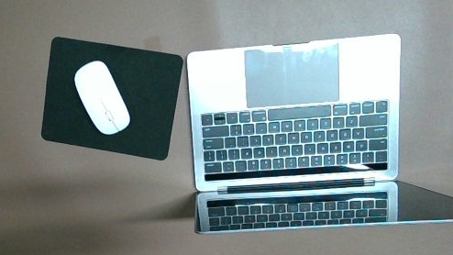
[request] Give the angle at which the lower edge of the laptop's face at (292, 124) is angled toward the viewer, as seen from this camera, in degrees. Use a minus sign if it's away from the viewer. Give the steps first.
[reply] Normal (right, down, forward): (0.09, 0.04, -0.99)
Result: -2
